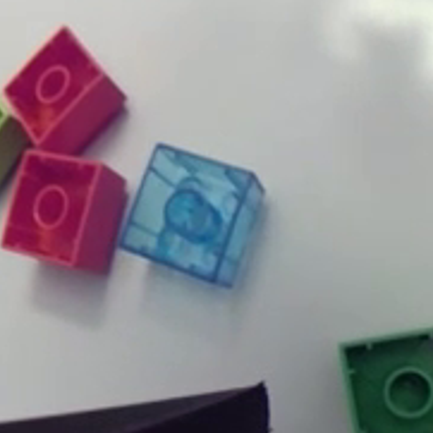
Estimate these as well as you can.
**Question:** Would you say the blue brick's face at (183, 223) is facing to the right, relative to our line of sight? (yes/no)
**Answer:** no

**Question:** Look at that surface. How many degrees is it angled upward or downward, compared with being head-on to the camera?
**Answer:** 17 deg upward

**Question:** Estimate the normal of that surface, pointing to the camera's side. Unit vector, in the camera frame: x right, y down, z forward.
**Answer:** [-0.18, -0.29, -0.94]

